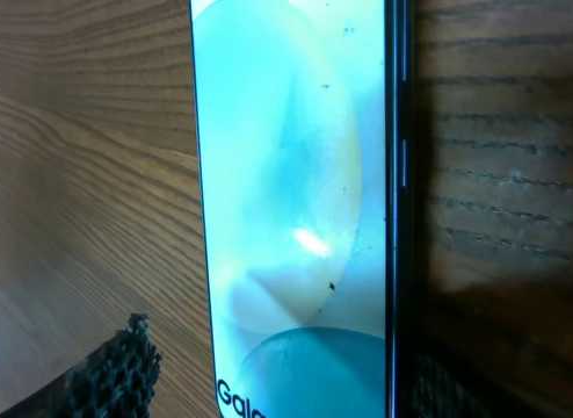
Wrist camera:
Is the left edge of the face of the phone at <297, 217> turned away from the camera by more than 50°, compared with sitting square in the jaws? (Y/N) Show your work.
Normal (right, down, forward): x=-0.61, y=0.16, z=-0.77
Line between the fingertips: x=1.00, y=0.01, z=0.00
Result: N
